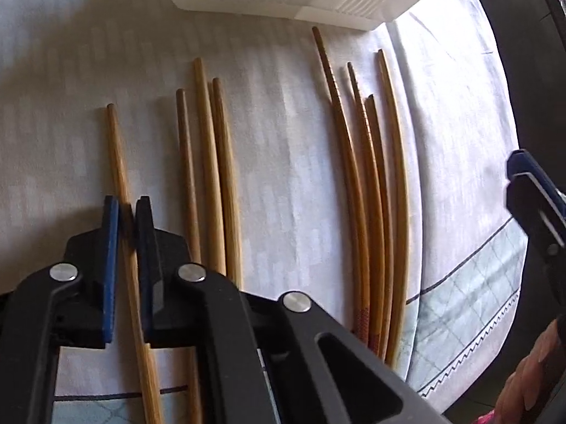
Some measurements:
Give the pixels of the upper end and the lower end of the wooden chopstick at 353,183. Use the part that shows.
312,27 and 360,344
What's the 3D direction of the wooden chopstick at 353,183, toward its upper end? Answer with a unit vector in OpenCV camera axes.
(-0.16, -0.98, -0.08)
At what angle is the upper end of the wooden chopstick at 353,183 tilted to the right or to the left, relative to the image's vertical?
to the left by 9°
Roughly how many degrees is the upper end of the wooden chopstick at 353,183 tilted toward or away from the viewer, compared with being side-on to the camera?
toward the viewer by 3°
